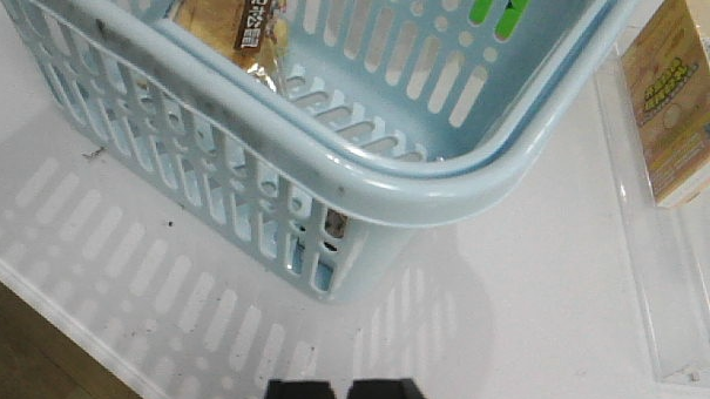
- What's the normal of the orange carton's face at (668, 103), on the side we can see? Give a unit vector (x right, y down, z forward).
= (-0.98, -0.13, -0.15)
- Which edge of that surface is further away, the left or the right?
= Left.
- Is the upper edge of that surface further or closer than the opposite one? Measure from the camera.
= Further.
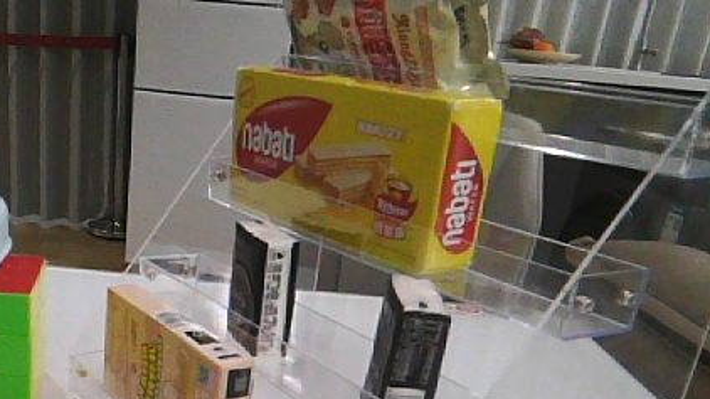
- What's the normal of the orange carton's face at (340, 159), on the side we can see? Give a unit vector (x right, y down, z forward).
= (-0.74, 0.05, -0.67)
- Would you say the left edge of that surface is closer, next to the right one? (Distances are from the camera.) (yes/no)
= No.
